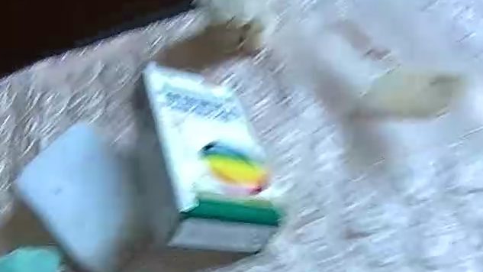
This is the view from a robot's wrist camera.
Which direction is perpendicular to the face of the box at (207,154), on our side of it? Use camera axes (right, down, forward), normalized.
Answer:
(0.47, -0.72, -0.51)
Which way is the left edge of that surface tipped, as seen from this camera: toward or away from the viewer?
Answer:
toward
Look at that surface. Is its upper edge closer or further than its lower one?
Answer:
further
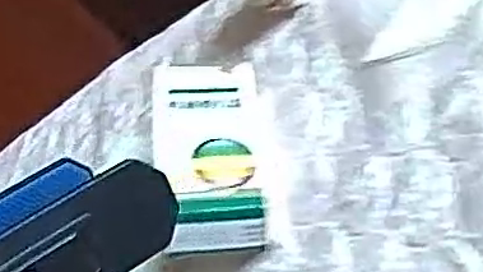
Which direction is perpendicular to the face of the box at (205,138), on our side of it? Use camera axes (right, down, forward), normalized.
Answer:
(0.05, -0.75, -0.66)
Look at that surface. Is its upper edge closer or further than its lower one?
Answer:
further
